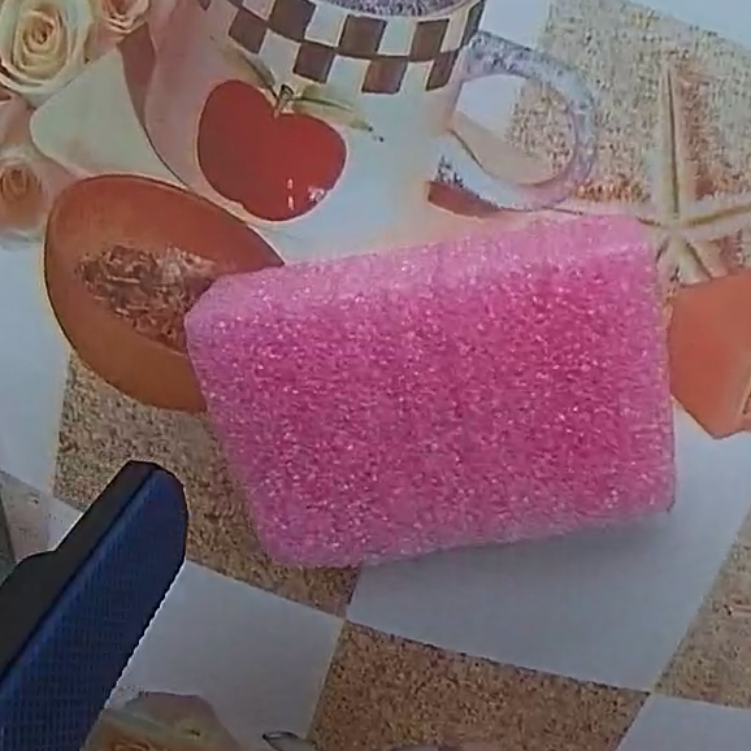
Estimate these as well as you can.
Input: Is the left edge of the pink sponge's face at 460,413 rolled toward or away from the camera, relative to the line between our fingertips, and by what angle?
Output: 2 deg toward
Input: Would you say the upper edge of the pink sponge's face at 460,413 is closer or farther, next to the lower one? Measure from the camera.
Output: closer
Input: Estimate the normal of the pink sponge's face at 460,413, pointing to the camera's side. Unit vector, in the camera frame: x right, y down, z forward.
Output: [-0.12, 0.38, -0.92]
